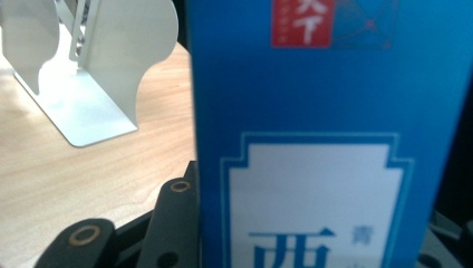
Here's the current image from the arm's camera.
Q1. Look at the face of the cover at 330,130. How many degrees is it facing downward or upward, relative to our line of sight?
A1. down by 18°

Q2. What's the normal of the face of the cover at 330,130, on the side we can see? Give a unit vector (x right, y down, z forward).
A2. (-0.06, 0.31, -0.95)

